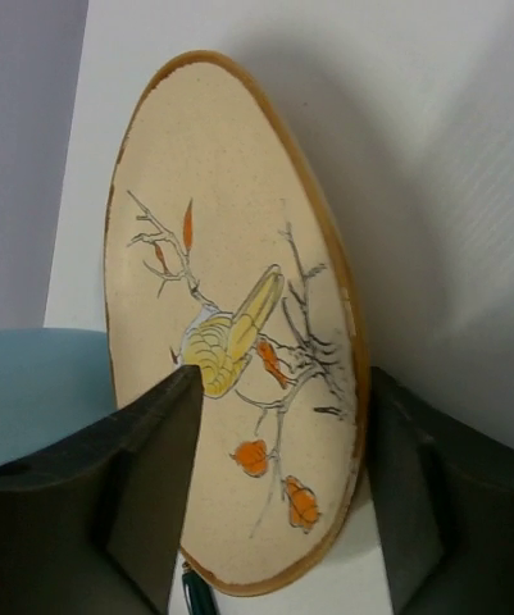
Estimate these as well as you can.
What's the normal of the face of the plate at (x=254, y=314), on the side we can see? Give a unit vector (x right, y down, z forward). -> (-0.84, 0.11, -0.53)
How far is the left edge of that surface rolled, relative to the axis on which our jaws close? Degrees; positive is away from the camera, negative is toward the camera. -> 54
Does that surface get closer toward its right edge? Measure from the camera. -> Yes
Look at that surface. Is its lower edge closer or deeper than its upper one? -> Deeper
